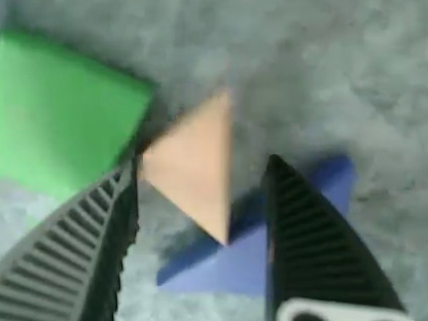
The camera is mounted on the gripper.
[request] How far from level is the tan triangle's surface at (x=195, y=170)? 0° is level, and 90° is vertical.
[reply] 6°
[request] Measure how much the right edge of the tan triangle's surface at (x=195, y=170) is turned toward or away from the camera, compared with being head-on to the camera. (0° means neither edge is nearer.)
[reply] 2° toward
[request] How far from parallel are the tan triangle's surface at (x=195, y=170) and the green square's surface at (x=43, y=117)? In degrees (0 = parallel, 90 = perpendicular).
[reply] 5°
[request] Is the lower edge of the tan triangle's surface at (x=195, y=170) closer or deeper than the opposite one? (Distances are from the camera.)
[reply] deeper
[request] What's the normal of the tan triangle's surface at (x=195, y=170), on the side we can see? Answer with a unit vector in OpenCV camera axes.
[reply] x=0.00, y=0.63, z=-0.78
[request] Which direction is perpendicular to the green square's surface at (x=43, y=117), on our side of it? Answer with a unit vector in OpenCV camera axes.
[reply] x=0.08, y=0.64, z=-0.77
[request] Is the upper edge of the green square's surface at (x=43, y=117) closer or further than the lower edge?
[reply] closer
